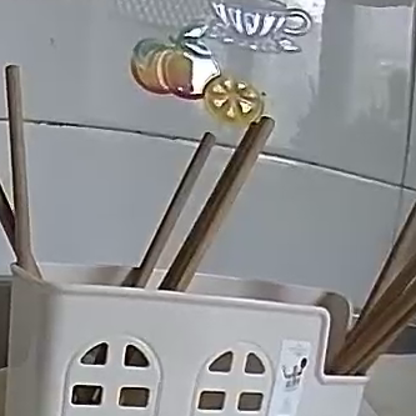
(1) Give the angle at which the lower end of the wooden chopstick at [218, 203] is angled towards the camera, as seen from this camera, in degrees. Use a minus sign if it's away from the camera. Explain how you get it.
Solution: Ends: lower [169, 292]; upper [267, 115]
Axis, upper to lower (right, down, forward): [-0.48, 0.86, -0.19]
Result: 12
